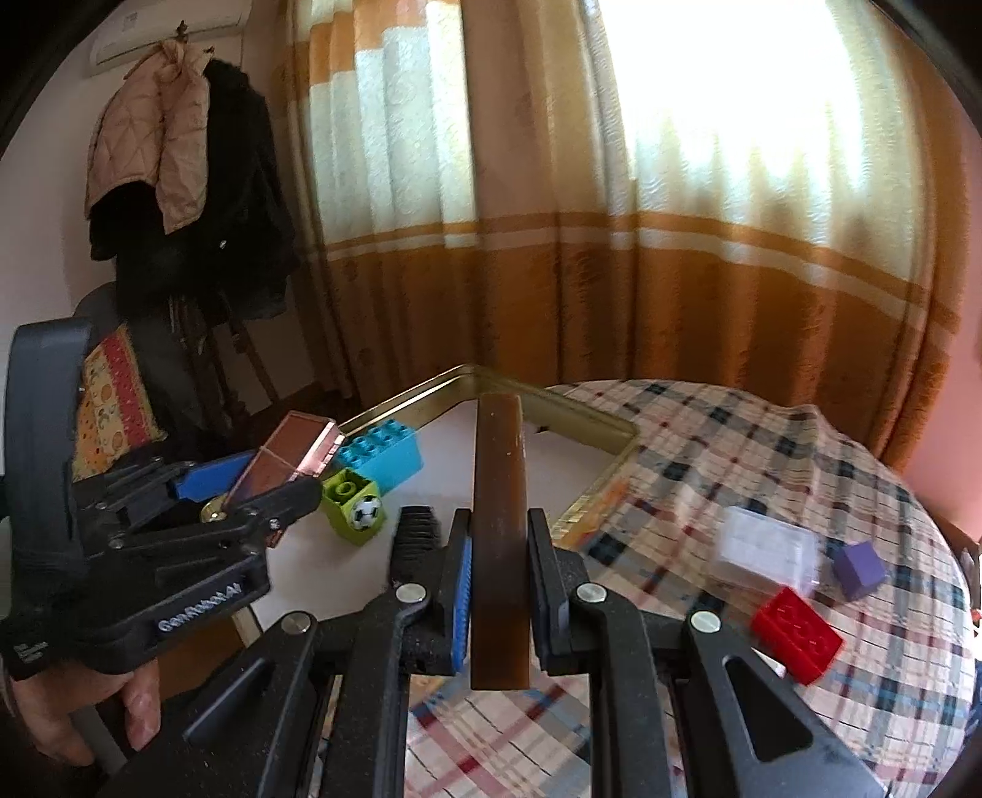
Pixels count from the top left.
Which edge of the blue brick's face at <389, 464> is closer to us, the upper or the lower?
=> upper
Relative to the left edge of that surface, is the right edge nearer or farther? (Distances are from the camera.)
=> farther
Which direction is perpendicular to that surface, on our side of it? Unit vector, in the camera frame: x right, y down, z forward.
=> [0.76, 0.27, -0.59]
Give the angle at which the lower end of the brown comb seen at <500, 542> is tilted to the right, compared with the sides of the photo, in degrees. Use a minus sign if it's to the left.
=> 0
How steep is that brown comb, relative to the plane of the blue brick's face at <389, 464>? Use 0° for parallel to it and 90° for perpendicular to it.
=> 35°
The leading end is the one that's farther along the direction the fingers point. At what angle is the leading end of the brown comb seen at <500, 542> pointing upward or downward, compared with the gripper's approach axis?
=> 39° up
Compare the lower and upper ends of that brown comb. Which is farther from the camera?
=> upper
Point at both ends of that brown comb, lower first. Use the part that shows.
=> <500, 689> and <499, 393>
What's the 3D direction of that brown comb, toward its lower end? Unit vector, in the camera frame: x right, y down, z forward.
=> [-0.01, 0.77, -0.64]
